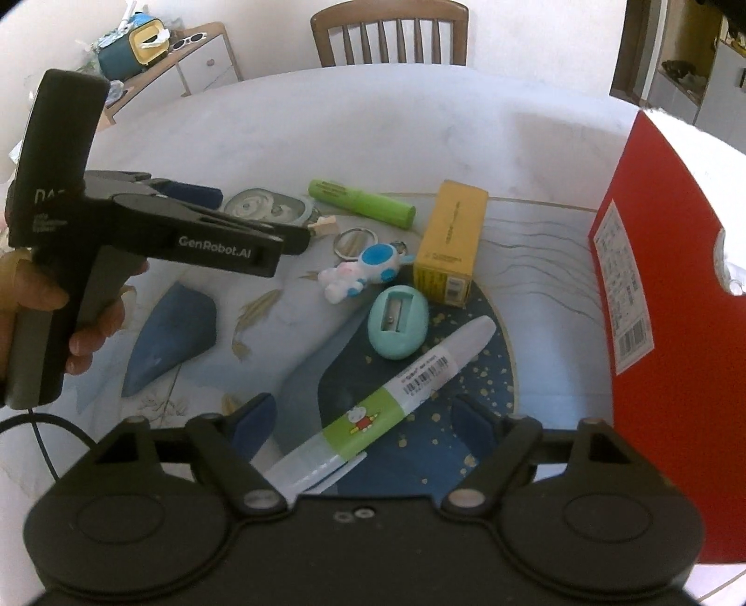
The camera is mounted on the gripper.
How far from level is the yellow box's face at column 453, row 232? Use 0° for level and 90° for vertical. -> 0 degrees
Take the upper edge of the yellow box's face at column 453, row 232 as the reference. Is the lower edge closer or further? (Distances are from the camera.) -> Closer
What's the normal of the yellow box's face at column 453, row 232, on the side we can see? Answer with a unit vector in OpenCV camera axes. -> [-0.11, -0.51, -0.85]
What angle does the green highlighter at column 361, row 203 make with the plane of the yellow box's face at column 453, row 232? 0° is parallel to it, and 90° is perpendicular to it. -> 2 degrees
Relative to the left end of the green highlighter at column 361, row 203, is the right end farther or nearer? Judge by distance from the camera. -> Nearer
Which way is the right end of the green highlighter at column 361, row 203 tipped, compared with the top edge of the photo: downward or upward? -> Downward
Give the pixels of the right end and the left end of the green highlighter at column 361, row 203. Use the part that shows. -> column 414, row 220 and column 308, row 187
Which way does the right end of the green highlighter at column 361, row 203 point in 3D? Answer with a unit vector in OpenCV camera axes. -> [0.88, 0.38, -0.29]
